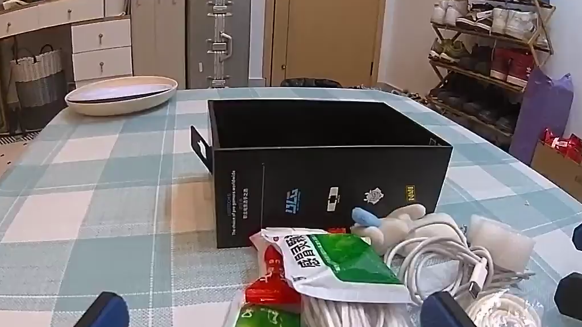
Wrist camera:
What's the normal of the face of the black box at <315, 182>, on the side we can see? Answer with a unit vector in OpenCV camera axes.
x=0.25, y=0.41, z=-0.88
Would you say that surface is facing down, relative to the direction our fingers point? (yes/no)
Yes
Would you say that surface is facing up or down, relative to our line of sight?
Down
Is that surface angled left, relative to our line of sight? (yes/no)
No
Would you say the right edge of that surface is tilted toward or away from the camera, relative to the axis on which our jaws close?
Away
